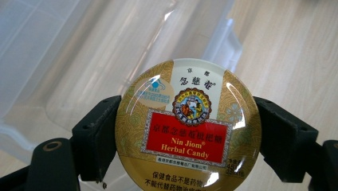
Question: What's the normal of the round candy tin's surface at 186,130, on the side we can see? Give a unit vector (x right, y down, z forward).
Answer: [-0.03, -0.07, -1.00]

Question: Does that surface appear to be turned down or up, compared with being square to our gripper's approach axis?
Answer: Up

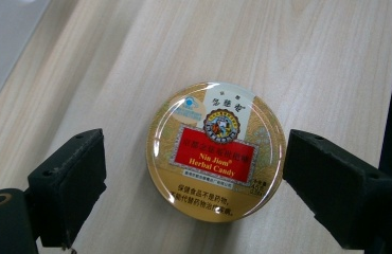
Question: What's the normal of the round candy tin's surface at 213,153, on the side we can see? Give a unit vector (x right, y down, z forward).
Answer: [0.08, -0.19, -0.98]

